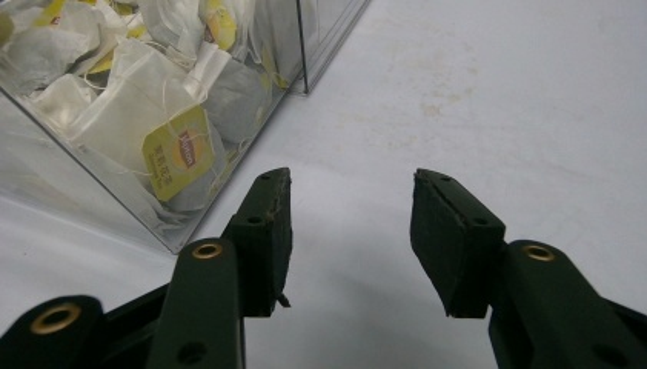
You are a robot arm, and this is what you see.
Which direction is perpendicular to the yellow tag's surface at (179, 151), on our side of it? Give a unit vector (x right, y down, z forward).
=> (0.89, 0.26, -0.37)
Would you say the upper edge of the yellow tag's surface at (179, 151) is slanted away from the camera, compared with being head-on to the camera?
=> no
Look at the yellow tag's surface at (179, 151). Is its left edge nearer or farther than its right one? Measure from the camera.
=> nearer
